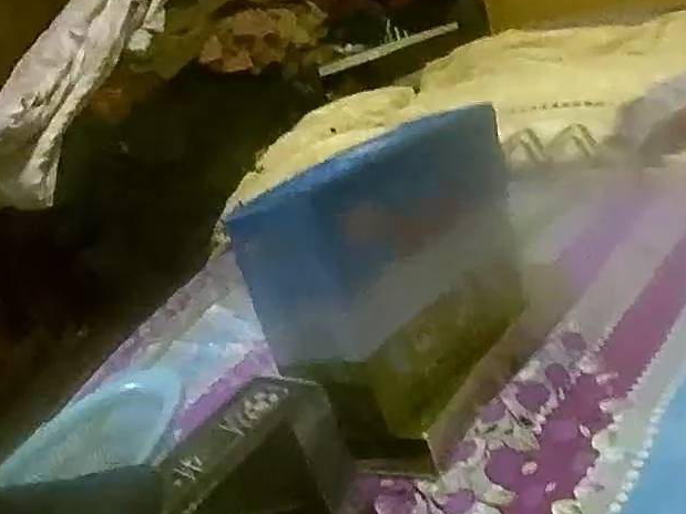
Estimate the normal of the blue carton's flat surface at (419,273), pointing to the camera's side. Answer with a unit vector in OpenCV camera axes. [0.68, -0.04, -0.73]
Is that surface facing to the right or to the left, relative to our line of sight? Right.
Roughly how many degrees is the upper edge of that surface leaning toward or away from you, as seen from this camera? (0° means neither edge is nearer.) 1 degree away.
